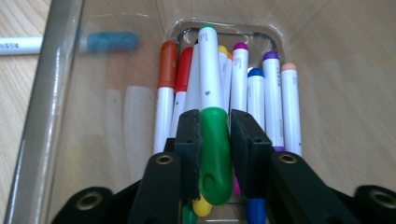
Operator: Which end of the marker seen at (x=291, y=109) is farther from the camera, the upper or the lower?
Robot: Upper
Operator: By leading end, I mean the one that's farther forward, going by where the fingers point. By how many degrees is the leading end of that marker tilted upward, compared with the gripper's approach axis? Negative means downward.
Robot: 57
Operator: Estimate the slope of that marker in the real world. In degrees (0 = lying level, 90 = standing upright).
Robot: 2 degrees
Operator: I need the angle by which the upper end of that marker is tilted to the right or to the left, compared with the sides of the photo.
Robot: 3 degrees left
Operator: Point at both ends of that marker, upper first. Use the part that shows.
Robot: (x=288, y=63) and (x=293, y=155)
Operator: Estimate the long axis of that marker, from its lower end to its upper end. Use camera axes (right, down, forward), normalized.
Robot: (0.07, -0.96, 0.26)
